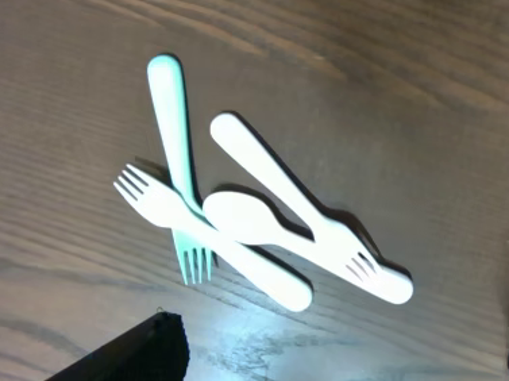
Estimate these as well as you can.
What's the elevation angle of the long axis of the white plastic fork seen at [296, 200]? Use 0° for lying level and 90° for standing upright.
7 degrees

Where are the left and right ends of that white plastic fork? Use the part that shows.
[214, 118] and [377, 280]

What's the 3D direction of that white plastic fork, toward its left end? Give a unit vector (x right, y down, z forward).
[-0.69, -0.70, 0.20]

